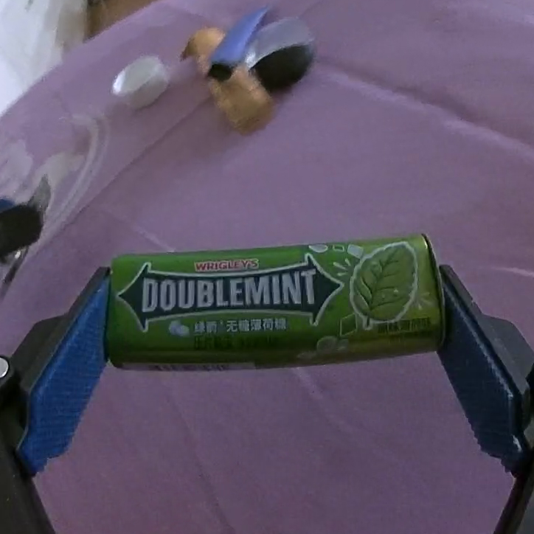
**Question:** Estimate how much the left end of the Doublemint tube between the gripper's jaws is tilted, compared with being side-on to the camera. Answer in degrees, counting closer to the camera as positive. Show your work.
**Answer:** Ends: left (99, 314); right (446, 290)
Axis, right to left (right, down, forward): x=-0.99, y=0.08, z=0.08
Result: -5

